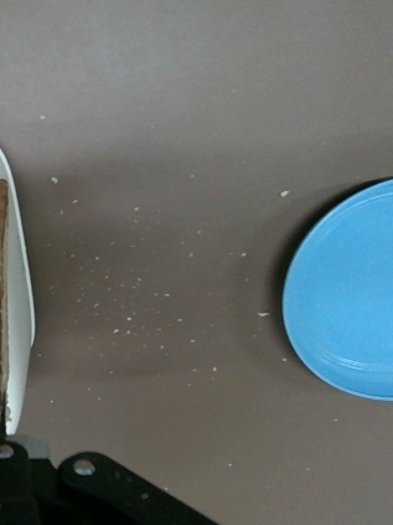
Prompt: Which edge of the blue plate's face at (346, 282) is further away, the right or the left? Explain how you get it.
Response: Normal (right, down, forward): [0.31, 0.30, -0.90]
Result: right

